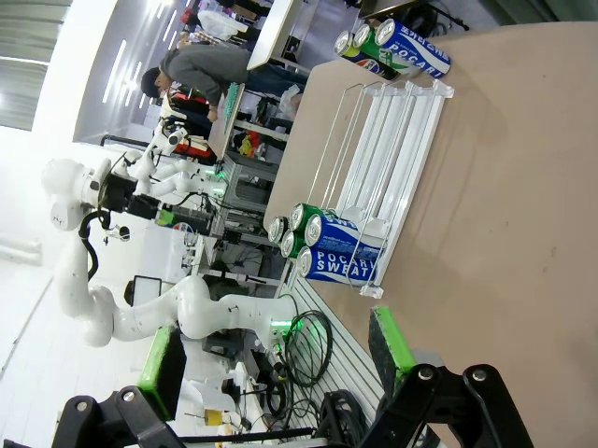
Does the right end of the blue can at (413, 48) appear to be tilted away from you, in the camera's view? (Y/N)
Y
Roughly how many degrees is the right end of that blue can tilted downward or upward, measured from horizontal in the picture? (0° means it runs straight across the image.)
30 degrees down.
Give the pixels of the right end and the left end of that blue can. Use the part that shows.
(448, 70) and (377, 29)
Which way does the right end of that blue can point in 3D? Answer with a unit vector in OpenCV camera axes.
x=0.91, y=0.20, z=0.37
